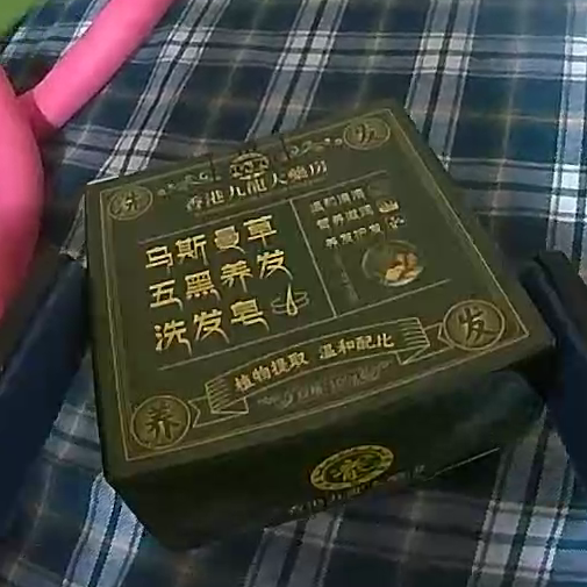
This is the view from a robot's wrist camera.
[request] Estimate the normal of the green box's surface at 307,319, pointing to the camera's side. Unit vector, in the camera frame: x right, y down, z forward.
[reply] [-0.14, -0.59, -0.79]
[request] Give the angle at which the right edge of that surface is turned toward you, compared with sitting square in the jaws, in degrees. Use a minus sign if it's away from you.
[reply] 7
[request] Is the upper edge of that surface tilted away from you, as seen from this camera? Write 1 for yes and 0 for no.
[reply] 1
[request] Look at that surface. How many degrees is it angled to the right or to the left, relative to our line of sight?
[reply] 9 deg left
